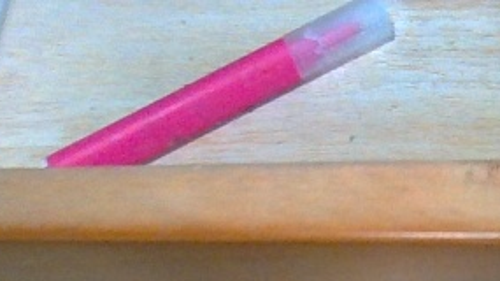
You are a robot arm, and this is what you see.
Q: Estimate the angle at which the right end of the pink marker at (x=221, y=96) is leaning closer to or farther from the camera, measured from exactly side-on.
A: 4° closer
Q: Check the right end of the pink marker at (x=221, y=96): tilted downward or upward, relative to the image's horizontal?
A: up
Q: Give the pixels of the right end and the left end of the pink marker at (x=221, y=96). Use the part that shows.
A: (x=389, y=16) and (x=55, y=177)
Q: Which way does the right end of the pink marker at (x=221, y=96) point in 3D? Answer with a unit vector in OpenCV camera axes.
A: (0.90, -0.42, -0.05)
